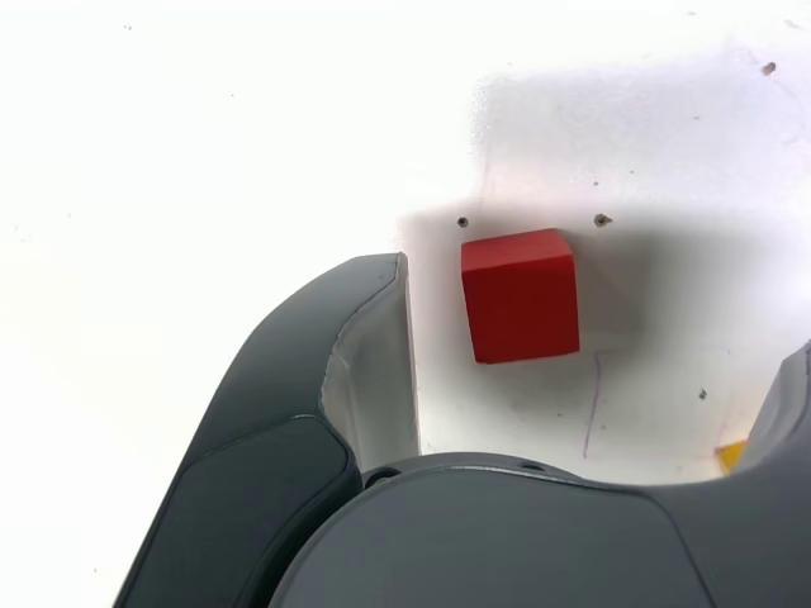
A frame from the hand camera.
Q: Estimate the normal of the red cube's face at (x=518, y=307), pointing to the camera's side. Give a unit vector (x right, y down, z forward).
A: (-0.10, 0.39, -0.92)
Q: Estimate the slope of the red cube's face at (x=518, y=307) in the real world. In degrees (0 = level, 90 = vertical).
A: 0°
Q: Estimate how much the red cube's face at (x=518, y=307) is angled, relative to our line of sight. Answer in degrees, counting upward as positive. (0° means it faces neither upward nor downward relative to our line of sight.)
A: -23
